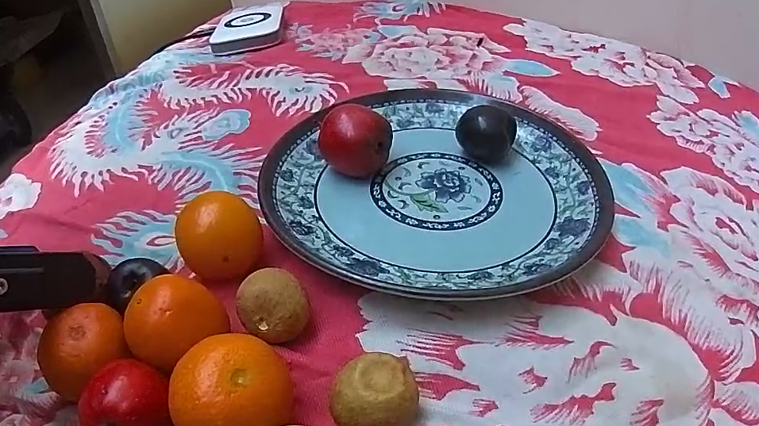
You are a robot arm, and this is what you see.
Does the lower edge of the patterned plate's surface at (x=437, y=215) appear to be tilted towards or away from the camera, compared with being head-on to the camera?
towards
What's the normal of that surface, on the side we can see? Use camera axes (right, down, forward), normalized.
(-0.03, -0.78, -0.63)
